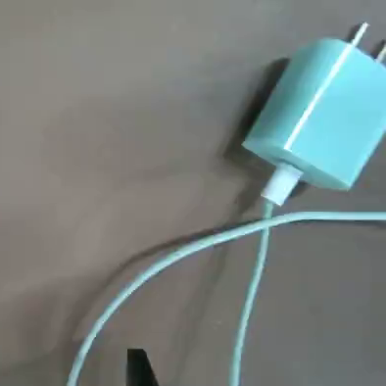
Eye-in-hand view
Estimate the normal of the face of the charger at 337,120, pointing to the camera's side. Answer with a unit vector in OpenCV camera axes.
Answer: (0.34, 0.08, -0.94)
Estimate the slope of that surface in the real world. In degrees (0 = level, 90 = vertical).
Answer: 2 degrees.
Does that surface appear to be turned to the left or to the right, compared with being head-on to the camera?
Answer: Right.
